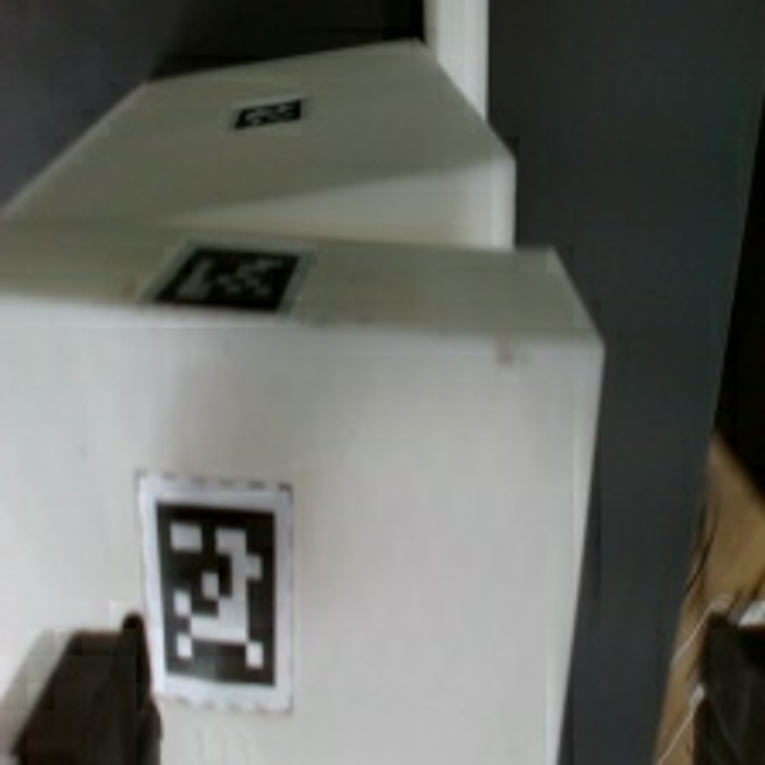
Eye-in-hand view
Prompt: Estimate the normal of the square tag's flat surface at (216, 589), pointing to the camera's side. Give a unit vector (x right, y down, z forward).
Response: (-0.03, 0.36, -0.93)

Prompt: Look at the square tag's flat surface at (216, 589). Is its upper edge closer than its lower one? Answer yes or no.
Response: Yes

